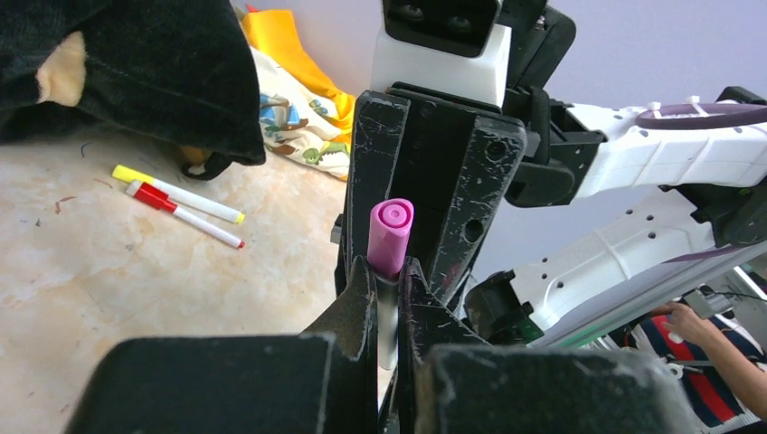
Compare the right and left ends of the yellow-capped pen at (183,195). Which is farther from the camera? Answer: The right end
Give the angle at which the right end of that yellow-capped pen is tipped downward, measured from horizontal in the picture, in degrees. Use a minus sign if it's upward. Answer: 23
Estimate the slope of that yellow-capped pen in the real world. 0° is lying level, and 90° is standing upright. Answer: 1 deg
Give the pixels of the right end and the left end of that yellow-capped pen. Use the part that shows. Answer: (243,220) and (115,166)
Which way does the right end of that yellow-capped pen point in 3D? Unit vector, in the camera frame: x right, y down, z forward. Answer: x=0.67, y=0.39, z=0.63
